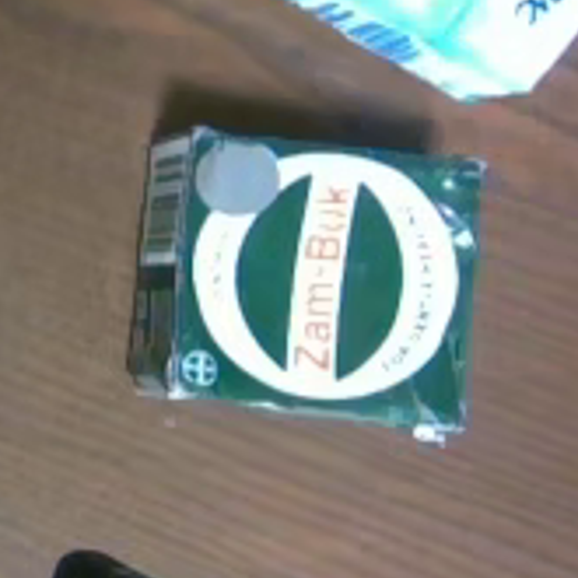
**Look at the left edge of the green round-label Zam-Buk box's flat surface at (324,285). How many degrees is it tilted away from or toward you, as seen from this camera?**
29° toward.

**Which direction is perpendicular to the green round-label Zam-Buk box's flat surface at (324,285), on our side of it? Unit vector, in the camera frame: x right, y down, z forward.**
(0.46, 0.01, -0.89)

